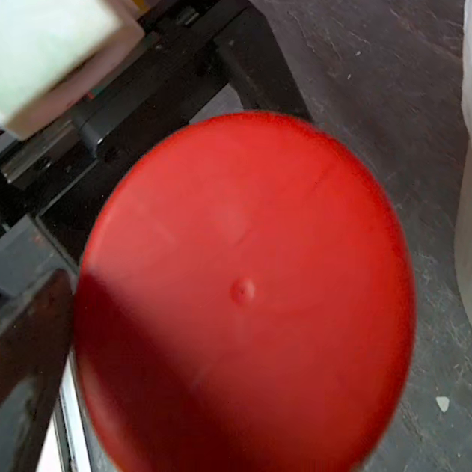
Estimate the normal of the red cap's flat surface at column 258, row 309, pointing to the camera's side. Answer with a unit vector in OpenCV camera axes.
[-0.14, 0.01, -0.99]
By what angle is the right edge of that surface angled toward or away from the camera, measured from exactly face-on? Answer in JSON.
{"direction": "toward", "degrees": 6}
